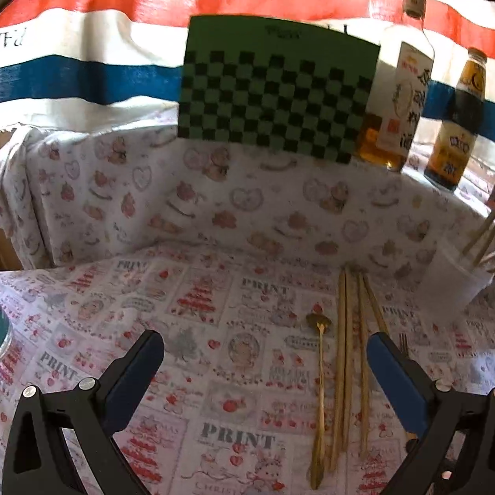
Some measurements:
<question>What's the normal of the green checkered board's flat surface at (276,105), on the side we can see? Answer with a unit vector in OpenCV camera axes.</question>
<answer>x=-0.12, y=0.62, z=-0.78</answer>
